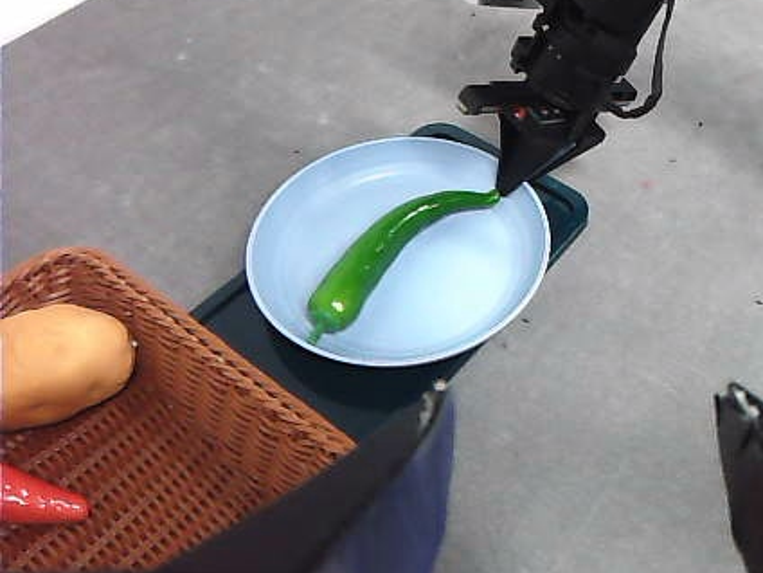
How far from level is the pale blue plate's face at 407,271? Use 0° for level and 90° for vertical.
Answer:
1°.
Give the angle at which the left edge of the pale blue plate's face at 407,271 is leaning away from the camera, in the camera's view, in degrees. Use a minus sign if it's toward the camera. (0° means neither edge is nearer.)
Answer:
6
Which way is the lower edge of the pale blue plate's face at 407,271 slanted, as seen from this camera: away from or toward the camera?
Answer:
Toward.
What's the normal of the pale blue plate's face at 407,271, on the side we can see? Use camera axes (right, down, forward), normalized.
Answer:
(-0.11, -0.58, -0.81)
